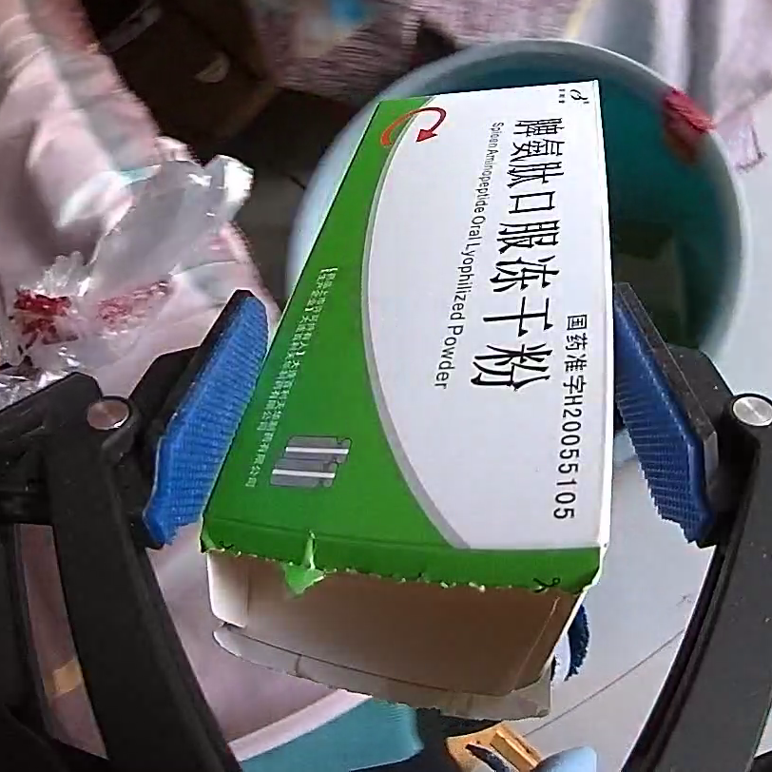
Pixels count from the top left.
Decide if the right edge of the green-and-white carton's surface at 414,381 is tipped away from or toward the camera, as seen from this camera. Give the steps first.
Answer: Normal (right, down, forward): x=-0.24, y=-0.50, z=-0.83
Result: Toward the camera
